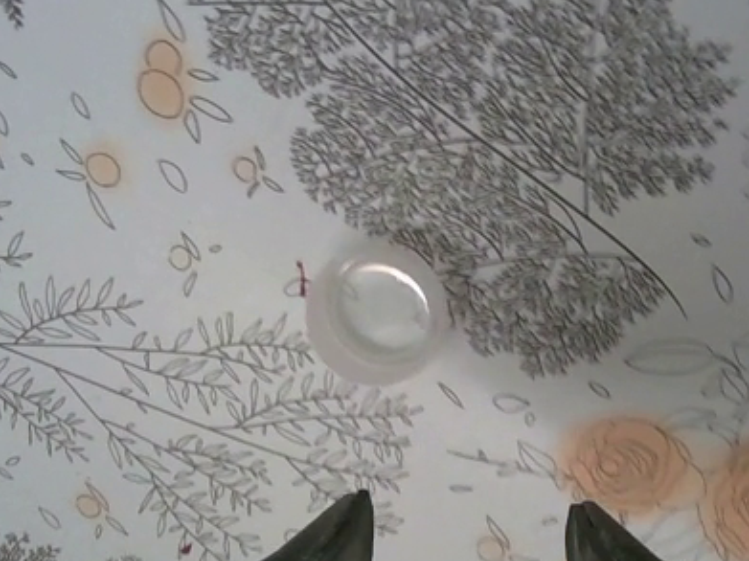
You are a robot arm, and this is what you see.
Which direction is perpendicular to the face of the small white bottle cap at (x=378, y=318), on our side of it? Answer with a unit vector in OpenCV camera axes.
[-0.26, 0.22, -0.94]
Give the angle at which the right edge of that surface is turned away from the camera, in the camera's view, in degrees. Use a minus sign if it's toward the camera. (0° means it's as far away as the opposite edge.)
-15
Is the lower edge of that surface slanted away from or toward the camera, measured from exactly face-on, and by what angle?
Away from the camera by 16 deg
